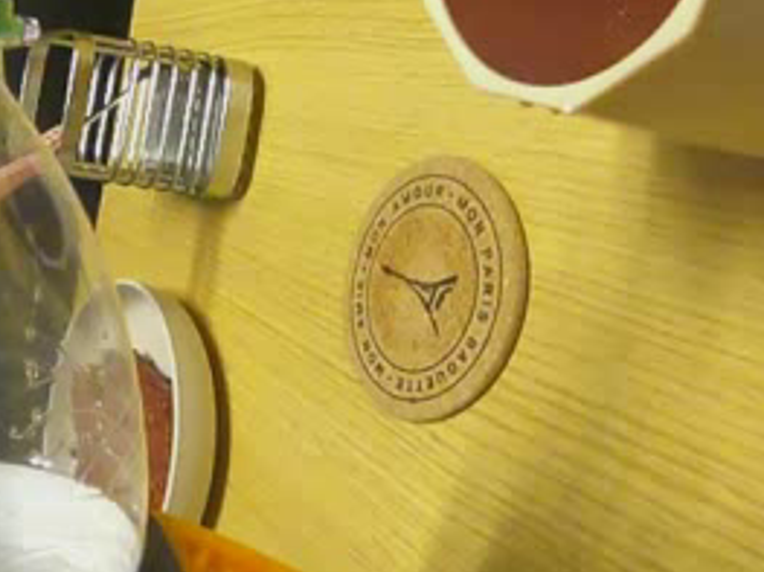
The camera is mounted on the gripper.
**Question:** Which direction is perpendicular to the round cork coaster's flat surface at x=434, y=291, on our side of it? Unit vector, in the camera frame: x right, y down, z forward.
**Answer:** [-0.79, -0.14, -0.60]

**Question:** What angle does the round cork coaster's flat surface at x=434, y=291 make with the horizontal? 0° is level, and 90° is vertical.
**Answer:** 1 degree

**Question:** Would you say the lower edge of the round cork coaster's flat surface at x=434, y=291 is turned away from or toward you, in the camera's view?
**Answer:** Toward

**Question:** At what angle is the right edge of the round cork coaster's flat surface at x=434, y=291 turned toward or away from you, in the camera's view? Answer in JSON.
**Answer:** {"direction": "toward", "degrees": 50}

